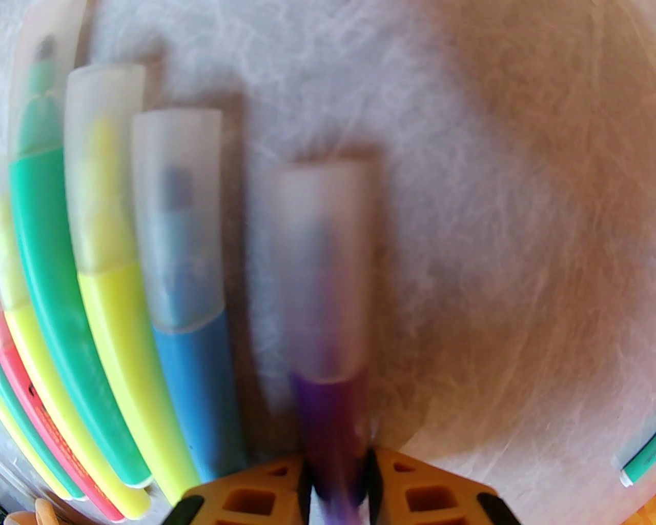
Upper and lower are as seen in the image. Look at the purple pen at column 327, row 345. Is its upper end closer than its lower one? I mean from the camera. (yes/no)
yes
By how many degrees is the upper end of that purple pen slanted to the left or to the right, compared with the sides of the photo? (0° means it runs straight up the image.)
left by 4 degrees
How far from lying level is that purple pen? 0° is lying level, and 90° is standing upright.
8 degrees
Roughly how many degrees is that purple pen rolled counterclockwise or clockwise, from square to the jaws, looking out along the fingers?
CCW by 3 degrees
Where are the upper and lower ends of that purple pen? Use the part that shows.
column 314, row 162 and column 341, row 523
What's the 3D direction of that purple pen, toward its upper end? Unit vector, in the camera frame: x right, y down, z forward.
(-0.06, -0.97, -0.23)
